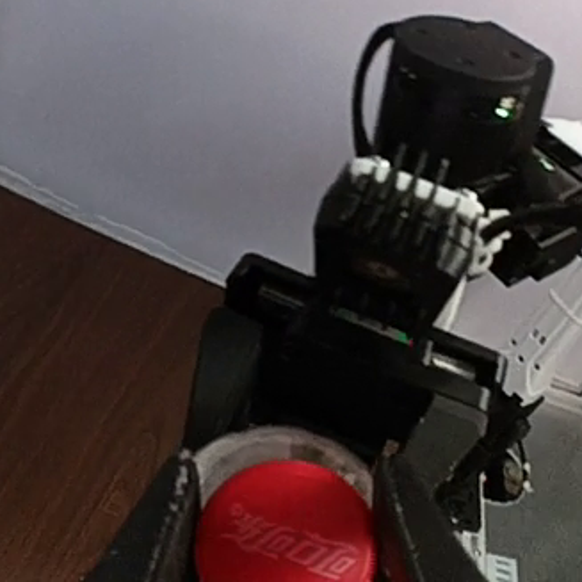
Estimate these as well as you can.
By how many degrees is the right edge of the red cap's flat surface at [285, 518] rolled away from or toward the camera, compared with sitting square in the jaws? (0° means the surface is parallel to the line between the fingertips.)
0 deg
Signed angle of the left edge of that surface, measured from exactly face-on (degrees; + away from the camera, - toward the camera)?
0
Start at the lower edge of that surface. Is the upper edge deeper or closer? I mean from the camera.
Deeper
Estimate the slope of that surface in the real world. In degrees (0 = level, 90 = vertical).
24 deg
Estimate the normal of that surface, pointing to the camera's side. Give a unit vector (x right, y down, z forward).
[0.00, -0.58, -0.81]
